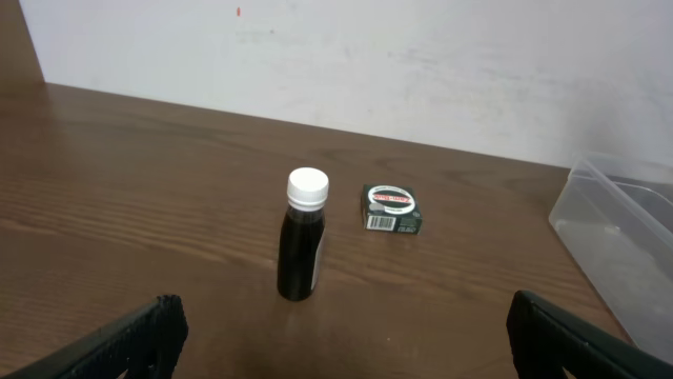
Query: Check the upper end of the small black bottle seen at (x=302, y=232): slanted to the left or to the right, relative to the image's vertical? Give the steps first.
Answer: Ends: upper (x=312, y=168); lower (x=293, y=300)
Result: To the right.
